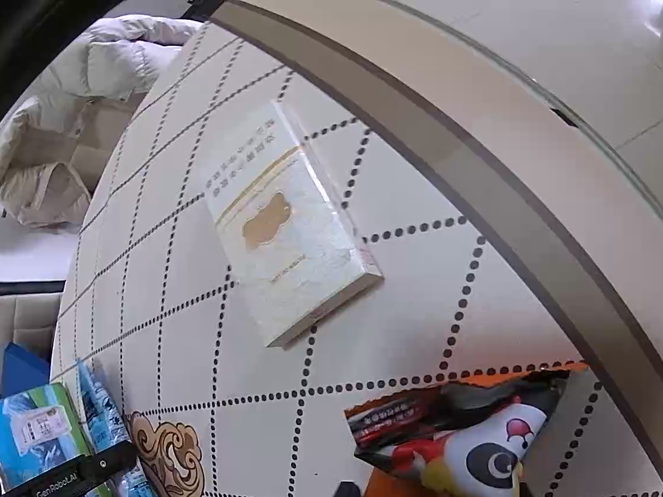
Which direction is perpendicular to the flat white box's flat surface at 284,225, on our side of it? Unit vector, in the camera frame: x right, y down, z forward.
[-0.53, -0.19, -0.83]

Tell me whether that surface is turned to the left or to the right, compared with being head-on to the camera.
left

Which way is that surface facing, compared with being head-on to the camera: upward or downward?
up

